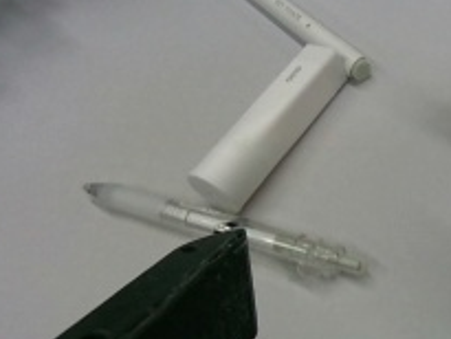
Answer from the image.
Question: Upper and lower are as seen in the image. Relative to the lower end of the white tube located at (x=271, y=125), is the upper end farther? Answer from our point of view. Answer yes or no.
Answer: Yes

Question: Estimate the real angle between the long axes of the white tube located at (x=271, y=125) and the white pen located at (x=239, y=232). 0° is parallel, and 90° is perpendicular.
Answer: 86 degrees

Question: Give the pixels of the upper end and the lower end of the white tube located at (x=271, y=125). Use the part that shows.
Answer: (x=335, y=52) and (x=206, y=201)

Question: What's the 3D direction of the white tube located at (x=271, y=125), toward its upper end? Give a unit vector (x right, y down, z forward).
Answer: x=0.60, y=-0.73, z=0.33

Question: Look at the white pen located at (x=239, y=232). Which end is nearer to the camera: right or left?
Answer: The right end

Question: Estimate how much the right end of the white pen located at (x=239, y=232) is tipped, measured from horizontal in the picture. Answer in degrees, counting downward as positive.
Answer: 16

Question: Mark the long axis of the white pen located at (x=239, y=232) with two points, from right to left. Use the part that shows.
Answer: (x=367, y=269) and (x=84, y=186)

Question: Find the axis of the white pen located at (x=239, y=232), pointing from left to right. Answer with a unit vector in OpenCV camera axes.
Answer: x=0.72, y=0.18, z=-0.67

